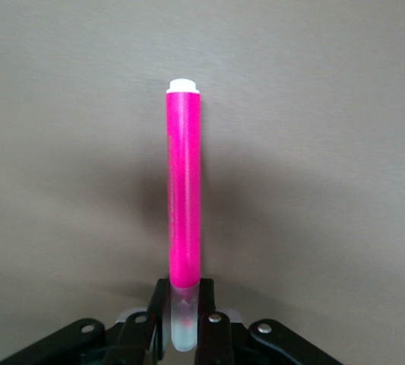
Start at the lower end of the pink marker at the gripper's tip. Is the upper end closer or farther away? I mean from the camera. Closer.
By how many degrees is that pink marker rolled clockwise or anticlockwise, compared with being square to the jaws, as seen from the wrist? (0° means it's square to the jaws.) 2° clockwise.
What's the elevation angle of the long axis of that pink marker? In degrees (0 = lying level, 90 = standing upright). 1°.
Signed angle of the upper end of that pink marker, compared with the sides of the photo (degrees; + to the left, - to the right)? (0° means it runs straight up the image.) 0
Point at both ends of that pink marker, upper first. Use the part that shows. (184, 79) and (185, 350)
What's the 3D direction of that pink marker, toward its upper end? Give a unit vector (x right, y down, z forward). x=0.01, y=-0.98, z=-0.18
